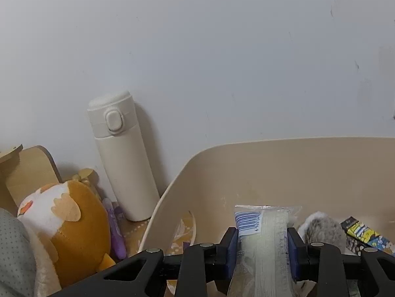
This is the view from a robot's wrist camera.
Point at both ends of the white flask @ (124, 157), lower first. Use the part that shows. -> (146, 218) and (108, 94)
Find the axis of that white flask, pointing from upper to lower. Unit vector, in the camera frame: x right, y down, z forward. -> [0.15, 0.89, 0.43]
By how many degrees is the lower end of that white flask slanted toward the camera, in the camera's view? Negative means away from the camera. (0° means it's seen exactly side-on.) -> -25
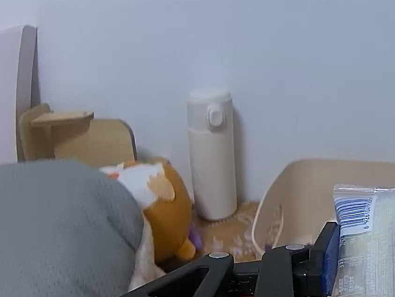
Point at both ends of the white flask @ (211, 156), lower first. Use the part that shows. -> (218, 220) and (208, 91)
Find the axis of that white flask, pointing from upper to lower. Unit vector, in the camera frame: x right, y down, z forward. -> [0.08, 0.92, 0.39]
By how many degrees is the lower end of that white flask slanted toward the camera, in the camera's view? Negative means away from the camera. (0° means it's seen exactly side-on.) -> -25
